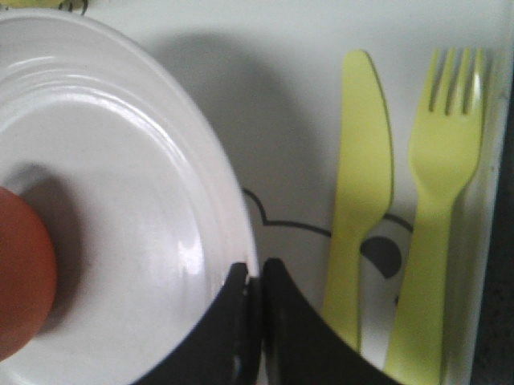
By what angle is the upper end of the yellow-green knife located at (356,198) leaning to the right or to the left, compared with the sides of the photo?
Right by 8 degrees.
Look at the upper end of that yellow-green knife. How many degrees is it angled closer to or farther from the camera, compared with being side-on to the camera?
Farther by 5 degrees.
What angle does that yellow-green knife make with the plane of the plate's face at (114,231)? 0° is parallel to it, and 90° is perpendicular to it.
10 degrees.
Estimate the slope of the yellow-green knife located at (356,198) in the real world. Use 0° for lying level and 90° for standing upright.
0 degrees.
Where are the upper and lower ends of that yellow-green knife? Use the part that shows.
(378,51) and (336,346)
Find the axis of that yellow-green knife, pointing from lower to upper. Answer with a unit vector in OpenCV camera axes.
[0.16, -0.99, 0.06]
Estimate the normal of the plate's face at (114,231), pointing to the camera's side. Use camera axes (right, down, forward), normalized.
[-0.25, 0.08, -0.97]
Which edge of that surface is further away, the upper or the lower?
Lower.
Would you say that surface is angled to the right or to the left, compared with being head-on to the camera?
Left.
